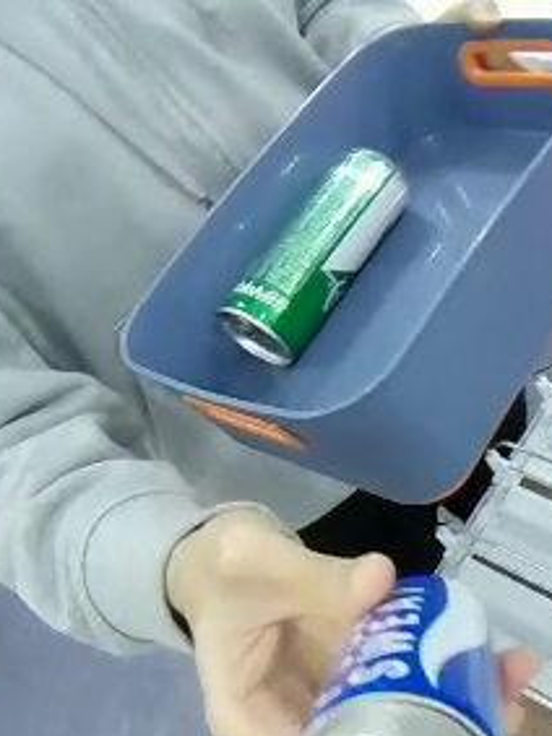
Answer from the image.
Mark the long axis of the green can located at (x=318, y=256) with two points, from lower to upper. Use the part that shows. (x=250, y=355) and (x=389, y=159)
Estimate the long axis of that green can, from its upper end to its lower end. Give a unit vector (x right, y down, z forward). x=-0.52, y=0.82, z=-0.25
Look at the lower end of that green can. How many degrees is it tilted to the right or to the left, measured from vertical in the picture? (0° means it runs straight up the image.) 35 deg to the left
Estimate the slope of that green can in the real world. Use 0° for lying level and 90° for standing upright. 1 deg
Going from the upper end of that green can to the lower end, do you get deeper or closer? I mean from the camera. Closer
